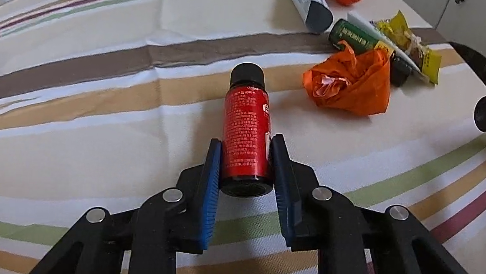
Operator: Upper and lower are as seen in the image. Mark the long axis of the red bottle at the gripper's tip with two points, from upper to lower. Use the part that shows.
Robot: (247, 62) and (247, 197)
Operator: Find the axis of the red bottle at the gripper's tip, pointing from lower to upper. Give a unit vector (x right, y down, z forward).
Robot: x=0.01, y=-0.86, z=0.50
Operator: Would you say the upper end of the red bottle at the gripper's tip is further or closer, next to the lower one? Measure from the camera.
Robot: Further.
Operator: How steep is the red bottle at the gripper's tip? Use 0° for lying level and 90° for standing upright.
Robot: 1 degree.
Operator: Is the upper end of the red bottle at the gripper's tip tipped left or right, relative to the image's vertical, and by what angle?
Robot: 0 degrees.
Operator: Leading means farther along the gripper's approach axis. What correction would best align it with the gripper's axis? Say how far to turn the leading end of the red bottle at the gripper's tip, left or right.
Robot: 0 degrees.
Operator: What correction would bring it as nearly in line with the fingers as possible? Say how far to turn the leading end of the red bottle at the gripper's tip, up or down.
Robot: Turn it down by 32 degrees.
